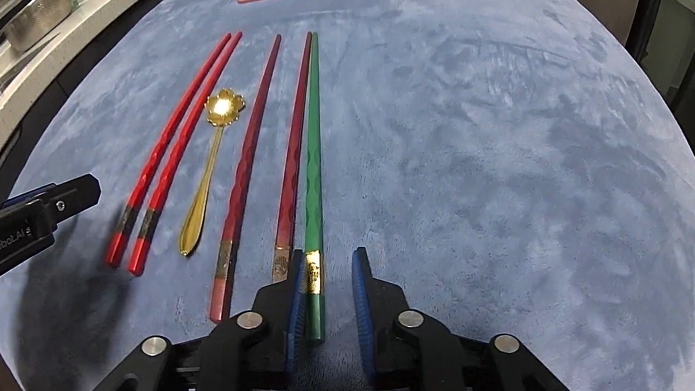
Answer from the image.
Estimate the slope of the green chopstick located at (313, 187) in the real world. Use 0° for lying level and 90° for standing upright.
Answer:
1°
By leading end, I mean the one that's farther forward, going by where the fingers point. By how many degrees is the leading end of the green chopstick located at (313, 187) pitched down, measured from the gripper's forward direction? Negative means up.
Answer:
-38
